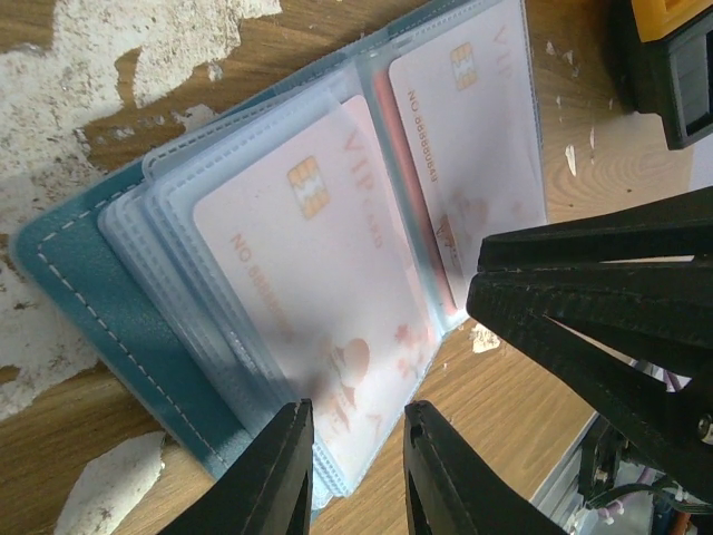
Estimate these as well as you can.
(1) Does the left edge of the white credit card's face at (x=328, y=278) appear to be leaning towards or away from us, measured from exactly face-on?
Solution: Towards
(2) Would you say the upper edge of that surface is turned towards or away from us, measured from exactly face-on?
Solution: Towards
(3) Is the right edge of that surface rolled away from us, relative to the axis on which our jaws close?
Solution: Yes
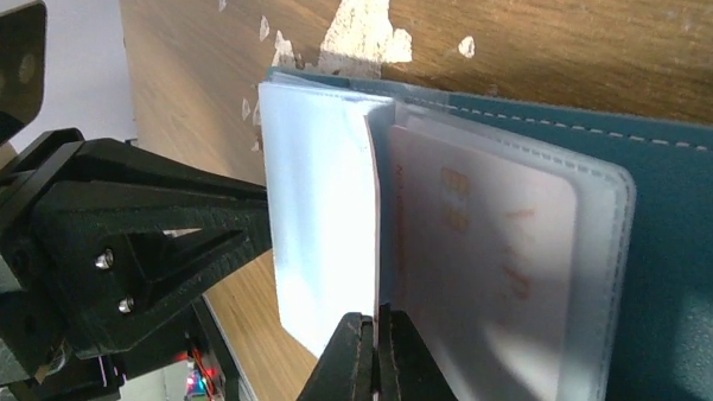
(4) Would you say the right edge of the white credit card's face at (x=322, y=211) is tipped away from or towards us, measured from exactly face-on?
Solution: Towards
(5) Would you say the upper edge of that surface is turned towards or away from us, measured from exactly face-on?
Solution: Towards
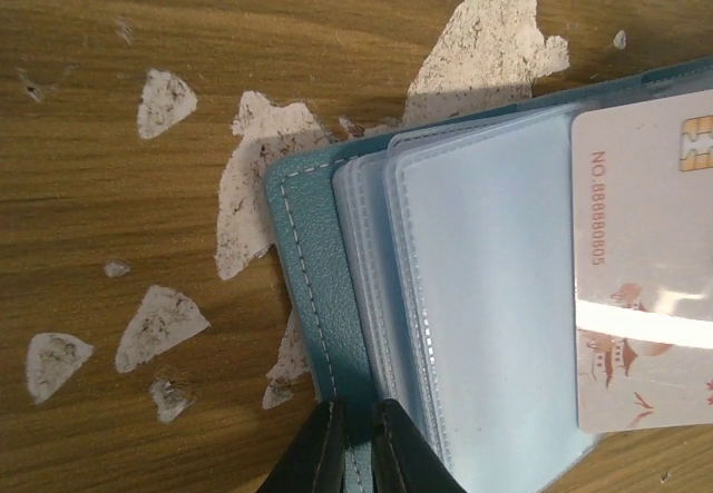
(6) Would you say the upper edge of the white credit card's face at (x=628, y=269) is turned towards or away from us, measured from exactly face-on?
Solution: Towards
